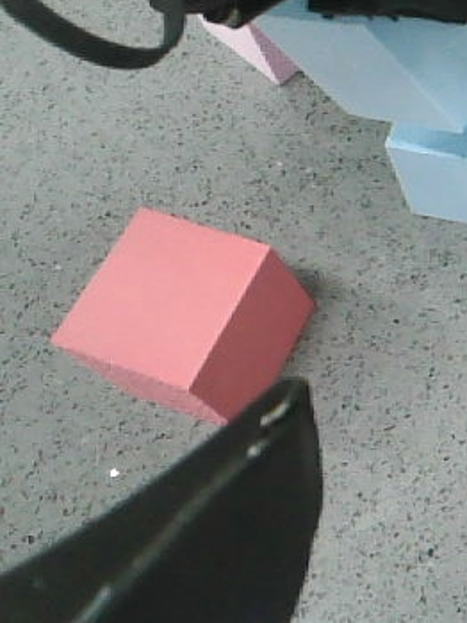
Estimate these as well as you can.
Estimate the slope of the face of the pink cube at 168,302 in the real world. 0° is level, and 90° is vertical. 0 degrees.
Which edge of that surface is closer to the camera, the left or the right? Right.
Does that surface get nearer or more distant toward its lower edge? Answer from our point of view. Nearer.
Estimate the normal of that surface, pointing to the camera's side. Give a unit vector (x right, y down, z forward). (-0.35, -0.39, -0.85)
